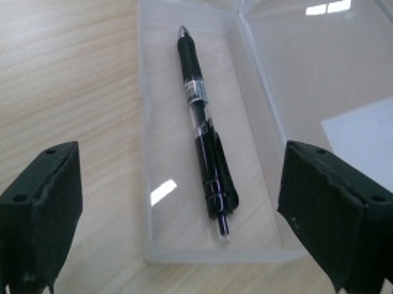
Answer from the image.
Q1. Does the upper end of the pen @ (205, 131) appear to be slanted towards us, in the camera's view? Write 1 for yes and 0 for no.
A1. 0

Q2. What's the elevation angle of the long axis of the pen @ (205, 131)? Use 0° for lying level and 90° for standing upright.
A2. 1 degree

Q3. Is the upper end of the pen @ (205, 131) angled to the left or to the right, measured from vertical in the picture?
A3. Left

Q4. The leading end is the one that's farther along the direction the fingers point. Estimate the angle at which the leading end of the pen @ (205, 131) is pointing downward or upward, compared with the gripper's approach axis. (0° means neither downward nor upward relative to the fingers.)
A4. 39 degrees up

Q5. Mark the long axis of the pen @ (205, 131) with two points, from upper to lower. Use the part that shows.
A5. (179, 27) and (230, 234)

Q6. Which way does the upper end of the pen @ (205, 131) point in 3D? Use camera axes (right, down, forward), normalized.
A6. (-0.18, -0.84, 0.51)

